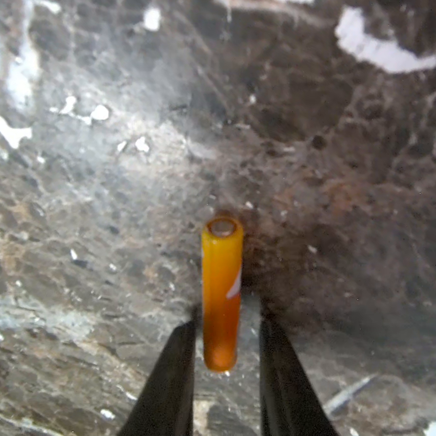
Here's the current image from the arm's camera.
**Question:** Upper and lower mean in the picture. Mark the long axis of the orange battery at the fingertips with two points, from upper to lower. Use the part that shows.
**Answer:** x=224, y=216 and x=218, y=371

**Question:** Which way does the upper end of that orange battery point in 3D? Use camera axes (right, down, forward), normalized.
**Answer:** [0.03, -0.85, -0.53]

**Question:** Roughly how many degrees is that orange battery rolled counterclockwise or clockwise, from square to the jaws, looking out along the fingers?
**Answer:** 2 degrees clockwise.

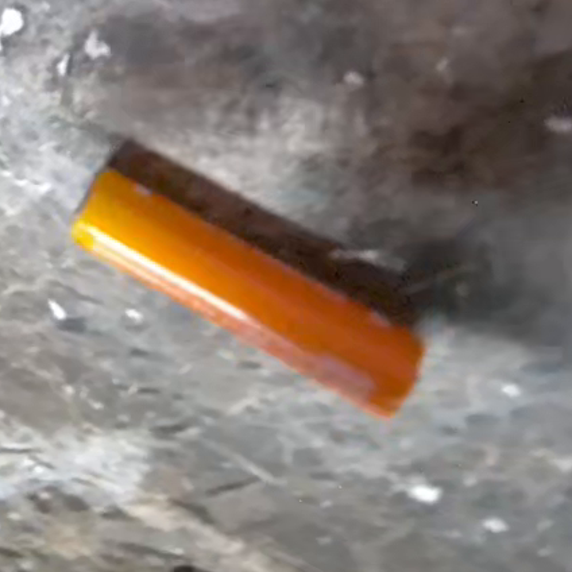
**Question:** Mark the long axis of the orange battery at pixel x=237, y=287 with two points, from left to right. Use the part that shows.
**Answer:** x=86, y=197 and x=410, y=390

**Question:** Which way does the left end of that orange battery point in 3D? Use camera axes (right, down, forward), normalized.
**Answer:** [-0.87, -0.48, -0.12]

